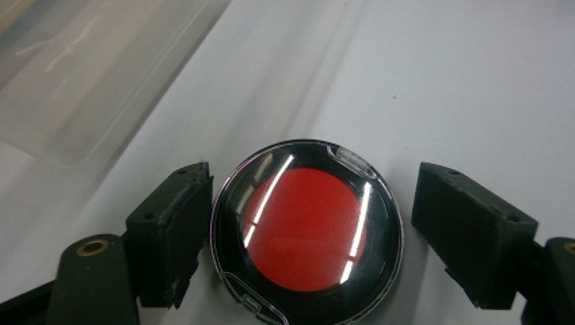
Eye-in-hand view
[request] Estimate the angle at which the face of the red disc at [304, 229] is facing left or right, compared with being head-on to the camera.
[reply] right by 4 deg
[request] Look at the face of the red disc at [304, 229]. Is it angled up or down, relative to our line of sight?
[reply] up
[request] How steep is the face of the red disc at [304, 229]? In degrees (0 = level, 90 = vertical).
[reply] 1 deg
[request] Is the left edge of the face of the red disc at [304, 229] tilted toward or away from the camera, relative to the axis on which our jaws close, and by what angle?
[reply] toward the camera by 1 deg
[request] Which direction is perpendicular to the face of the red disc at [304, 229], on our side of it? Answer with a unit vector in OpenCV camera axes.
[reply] (0.01, -0.40, -0.92)
